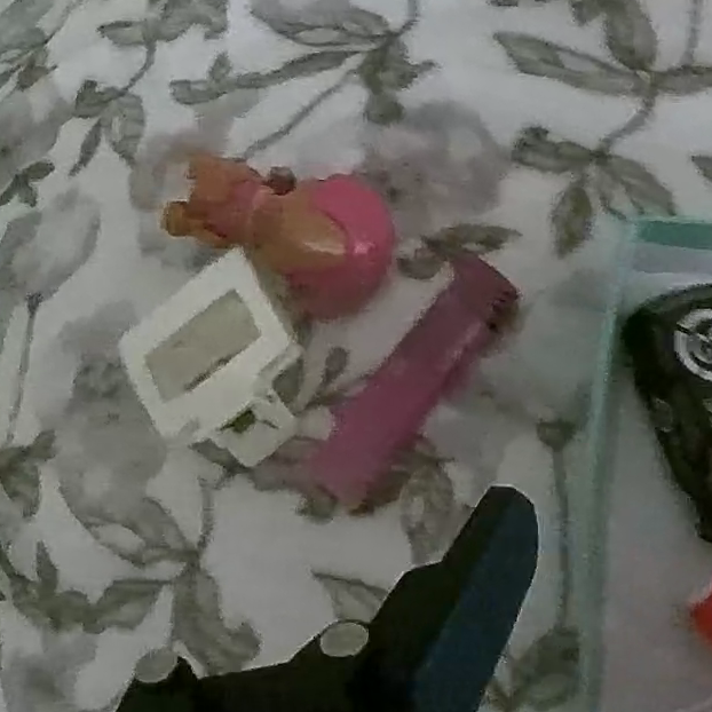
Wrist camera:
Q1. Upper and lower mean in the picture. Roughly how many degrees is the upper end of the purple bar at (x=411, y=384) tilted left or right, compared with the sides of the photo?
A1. right by 37°

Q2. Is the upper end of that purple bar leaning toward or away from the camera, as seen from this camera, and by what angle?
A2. away by 3°

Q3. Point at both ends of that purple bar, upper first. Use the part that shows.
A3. (x=500, y=273) and (x=328, y=499)

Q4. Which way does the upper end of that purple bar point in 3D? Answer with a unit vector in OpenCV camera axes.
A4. x=0.64, y=-0.77, z=0.02

